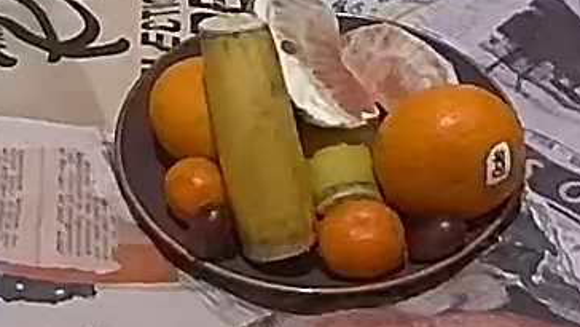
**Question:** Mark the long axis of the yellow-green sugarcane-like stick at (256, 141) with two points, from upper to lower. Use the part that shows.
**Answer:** (230, 15) and (283, 265)

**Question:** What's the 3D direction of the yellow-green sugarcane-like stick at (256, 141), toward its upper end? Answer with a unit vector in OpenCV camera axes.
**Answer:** x=-0.19, y=-0.98, z=-0.06

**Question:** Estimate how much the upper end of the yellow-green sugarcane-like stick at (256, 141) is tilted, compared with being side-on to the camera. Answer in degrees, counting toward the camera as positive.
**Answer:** 2

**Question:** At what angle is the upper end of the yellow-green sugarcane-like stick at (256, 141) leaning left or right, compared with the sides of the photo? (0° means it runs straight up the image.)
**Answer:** left by 12°

